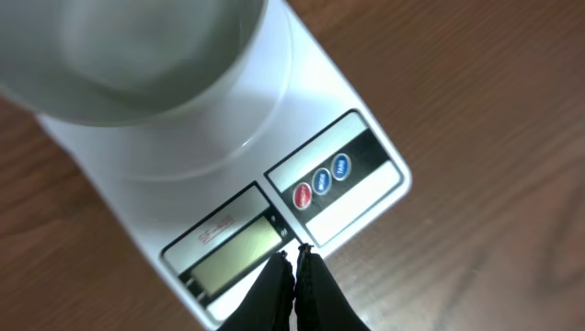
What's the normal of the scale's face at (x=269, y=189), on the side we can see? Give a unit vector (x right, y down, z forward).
(0.11, -0.01, -0.99)
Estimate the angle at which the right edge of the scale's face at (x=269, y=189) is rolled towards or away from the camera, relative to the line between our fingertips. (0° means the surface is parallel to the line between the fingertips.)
7 deg away from the camera
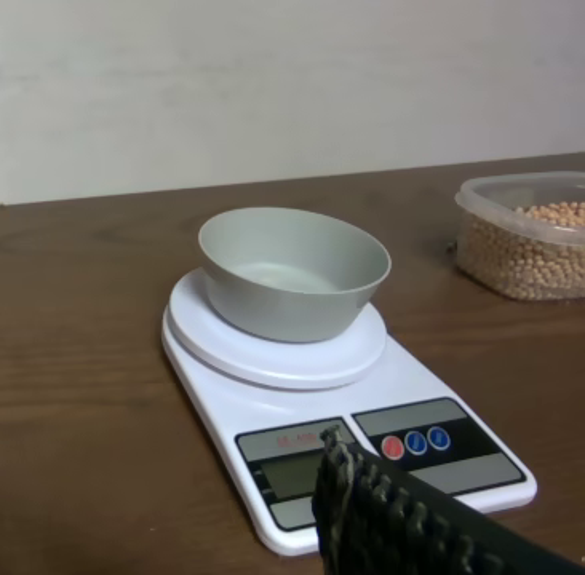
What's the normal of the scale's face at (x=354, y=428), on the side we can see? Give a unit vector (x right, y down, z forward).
(0.25, -0.78, -0.57)
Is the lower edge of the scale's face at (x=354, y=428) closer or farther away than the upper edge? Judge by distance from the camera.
Closer
